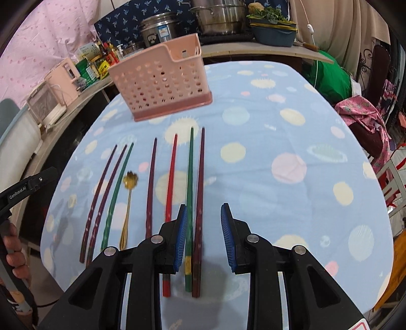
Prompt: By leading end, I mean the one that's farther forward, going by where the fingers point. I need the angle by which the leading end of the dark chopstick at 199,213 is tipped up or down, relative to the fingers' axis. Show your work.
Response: Ends: upper 203,127; lower 195,297
Axis, lower to upper (right, down, forward): x=0.03, y=-0.80, z=0.60
Fingers: x=0.00, y=-0.22, z=0.98
Result: up by 40°

